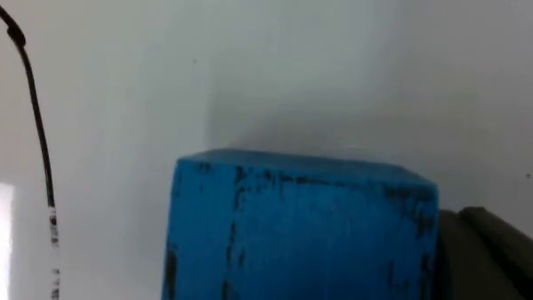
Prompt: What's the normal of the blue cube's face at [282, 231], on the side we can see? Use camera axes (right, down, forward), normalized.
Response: (-0.13, -0.03, -0.99)

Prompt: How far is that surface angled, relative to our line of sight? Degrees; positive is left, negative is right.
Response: 6

